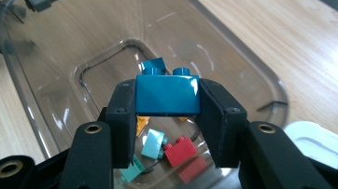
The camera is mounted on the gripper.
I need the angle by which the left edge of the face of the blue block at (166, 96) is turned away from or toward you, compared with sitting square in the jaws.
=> Away by 2 deg.
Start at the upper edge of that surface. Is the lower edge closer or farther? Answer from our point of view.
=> Closer.
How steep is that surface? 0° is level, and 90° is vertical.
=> 12 deg.
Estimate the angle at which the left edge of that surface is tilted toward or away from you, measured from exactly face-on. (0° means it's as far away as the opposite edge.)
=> Toward by 3 deg.
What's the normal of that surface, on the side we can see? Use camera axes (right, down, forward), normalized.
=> (0.06, -0.16, -0.98)
